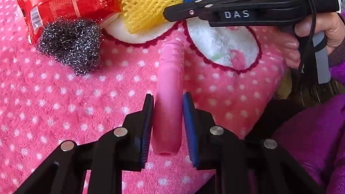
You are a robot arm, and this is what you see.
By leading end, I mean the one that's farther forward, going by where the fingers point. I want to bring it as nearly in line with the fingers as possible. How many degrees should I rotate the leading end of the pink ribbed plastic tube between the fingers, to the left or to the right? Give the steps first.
Ends: upper x=172, y=39; lower x=165, y=156
Axis, lower to upper (right, down, forward): (0.04, -0.84, 0.54)
Fingers: (-0.03, -0.49, 0.87)
Result: Turn it 4 degrees left.

